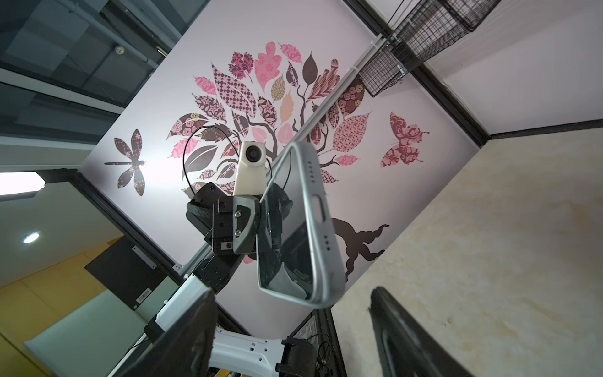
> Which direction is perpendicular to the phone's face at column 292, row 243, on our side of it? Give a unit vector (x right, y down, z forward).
[-0.93, 0.01, -0.36]
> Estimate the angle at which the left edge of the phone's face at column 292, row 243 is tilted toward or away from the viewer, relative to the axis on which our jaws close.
away by 71°
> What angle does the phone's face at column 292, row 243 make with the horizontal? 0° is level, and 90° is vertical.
45°
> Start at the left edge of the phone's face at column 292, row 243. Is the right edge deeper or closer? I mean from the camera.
closer
